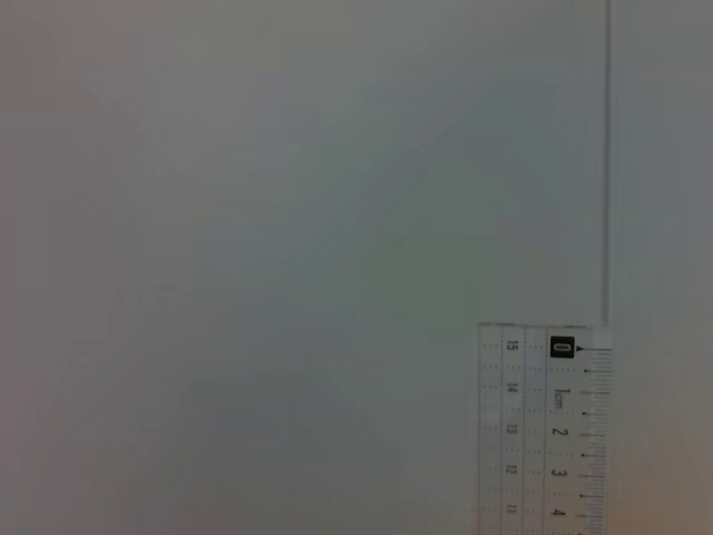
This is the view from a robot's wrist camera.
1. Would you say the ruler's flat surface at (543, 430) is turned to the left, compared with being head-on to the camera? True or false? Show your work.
Normal (right, down, forward): (0.46, -0.07, -0.89)
Result: false
